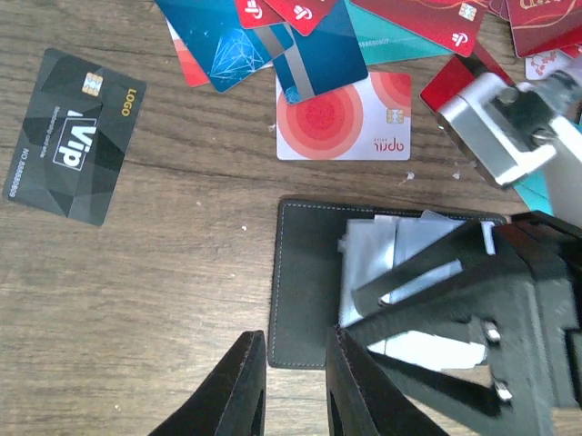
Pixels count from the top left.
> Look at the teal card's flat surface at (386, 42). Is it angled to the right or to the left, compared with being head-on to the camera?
To the right.
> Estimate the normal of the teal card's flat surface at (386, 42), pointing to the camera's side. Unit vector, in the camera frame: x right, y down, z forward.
[0.15, 0.10, -0.98]
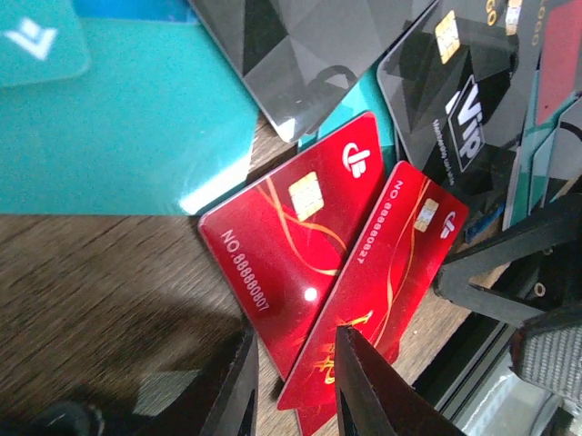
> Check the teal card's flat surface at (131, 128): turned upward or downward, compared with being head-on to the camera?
Downward.
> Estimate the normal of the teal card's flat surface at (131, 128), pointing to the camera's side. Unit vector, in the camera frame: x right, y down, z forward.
[0.59, 0.36, -0.72]
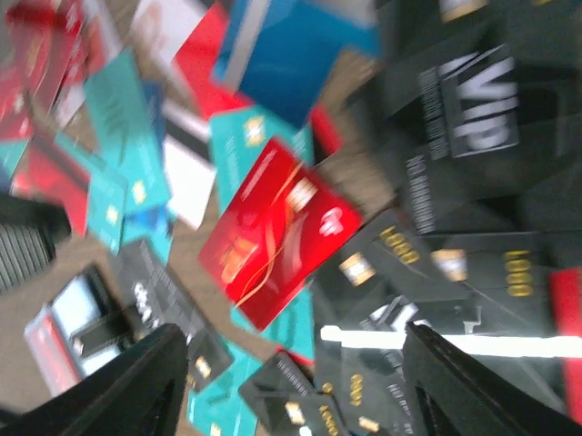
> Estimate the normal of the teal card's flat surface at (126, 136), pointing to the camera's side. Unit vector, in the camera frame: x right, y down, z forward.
[-0.52, 0.22, -0.83]
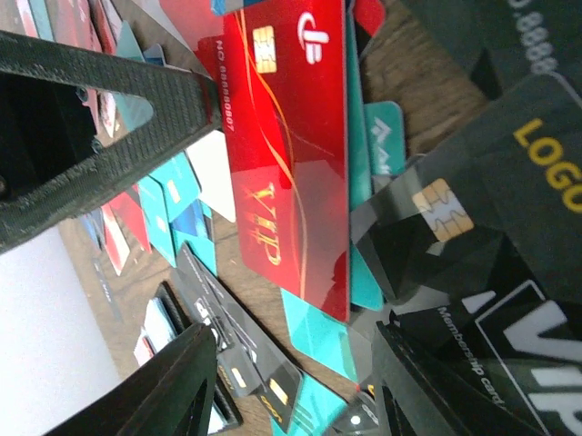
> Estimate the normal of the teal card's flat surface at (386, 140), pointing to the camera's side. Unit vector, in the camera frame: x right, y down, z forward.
[-0.73, 0.27, -0.63]
